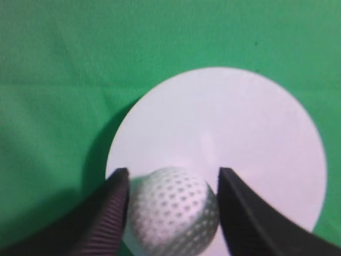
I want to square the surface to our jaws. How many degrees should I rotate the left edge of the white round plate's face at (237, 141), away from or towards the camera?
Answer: Turn it 2 degrees towards the camera
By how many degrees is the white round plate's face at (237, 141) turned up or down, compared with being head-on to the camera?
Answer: 5 degrees down
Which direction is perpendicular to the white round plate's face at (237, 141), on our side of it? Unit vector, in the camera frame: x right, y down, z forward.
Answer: [-0.04, 0.04, -1.00]
